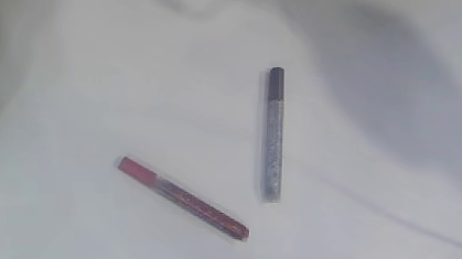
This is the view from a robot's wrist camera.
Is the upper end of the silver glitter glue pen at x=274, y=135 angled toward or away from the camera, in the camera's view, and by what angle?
away by 17 deg
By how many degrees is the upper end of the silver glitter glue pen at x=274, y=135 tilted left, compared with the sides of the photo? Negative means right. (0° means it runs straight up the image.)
-2
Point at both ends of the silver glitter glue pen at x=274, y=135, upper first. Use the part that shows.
x=277, y=67 and x=272, y=201
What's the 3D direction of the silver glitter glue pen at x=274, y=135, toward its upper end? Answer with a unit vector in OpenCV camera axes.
(0.04, -0.96, 0.29)
